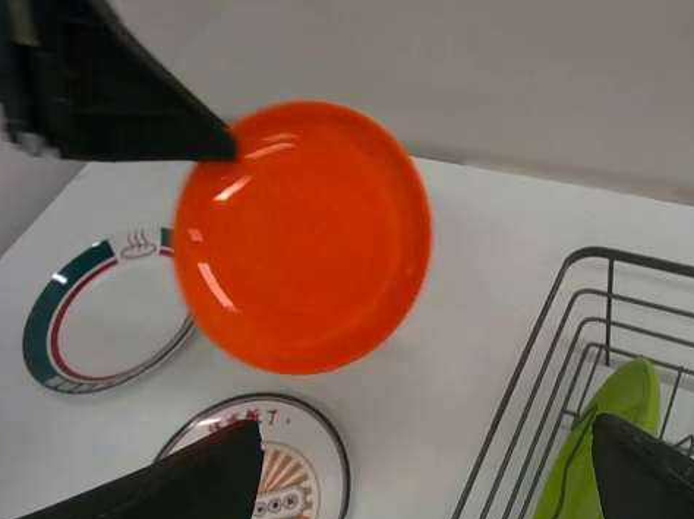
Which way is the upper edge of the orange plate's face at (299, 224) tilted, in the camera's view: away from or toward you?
Away.
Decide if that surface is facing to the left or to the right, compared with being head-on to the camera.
Left.
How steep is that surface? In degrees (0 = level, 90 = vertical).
23°.
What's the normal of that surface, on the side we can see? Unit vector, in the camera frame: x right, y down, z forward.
[-0.35, -0.27, -0.90]
